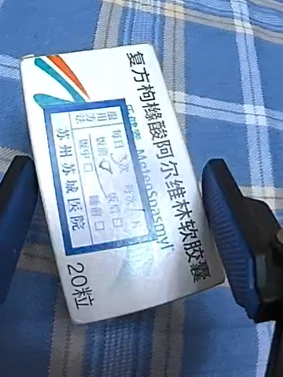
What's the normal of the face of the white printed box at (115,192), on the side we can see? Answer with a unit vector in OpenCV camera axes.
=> x=0.22, y=-0.20, z=-0.95
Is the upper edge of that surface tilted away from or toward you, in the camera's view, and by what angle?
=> Away by 11°
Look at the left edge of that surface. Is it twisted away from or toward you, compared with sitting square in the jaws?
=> Toward
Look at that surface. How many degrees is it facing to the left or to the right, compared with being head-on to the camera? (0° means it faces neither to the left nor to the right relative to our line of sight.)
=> Right by 9°
